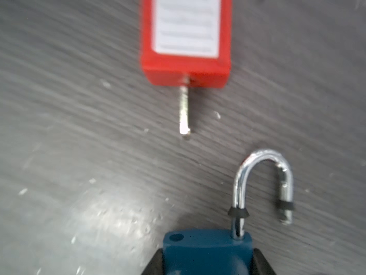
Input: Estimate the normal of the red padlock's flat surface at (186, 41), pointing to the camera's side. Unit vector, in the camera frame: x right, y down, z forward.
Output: x=-0.09, y=-0.01, z=-1.00
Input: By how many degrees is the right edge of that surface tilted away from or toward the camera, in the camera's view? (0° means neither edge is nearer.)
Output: 3 deg toward the camera
